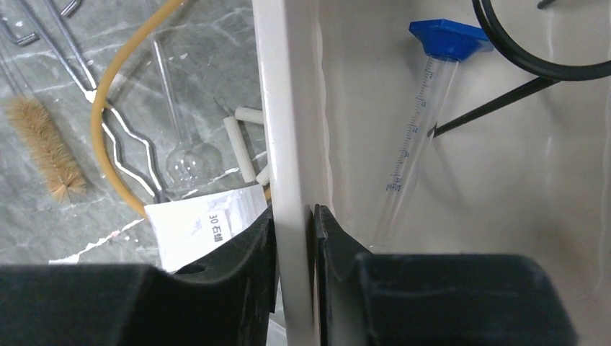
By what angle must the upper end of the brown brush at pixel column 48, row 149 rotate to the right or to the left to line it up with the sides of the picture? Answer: Turn it 31° right.
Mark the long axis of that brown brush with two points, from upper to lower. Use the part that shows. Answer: column 16, row 96 and column 75, row 196
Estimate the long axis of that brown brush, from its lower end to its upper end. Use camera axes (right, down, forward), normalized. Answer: (-0.48, -0.87, -0.05)
